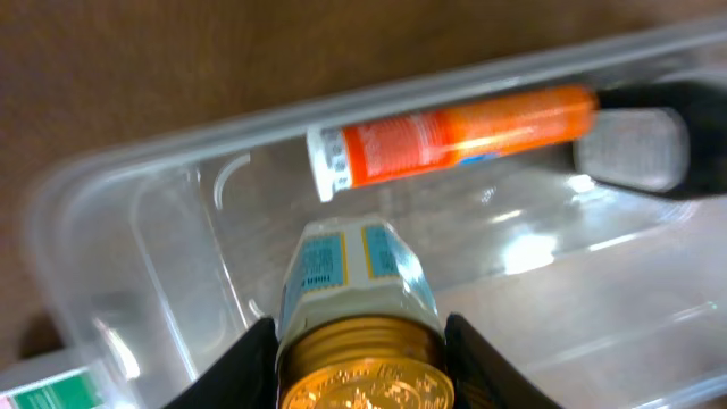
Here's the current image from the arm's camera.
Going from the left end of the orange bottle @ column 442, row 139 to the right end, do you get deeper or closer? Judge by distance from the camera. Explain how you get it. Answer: Ends: right column 596, row 108; left column 311, row 166
Axis, left to right (right, down, forward): (0.96, -0.22, 0.16)
Result: Deeper
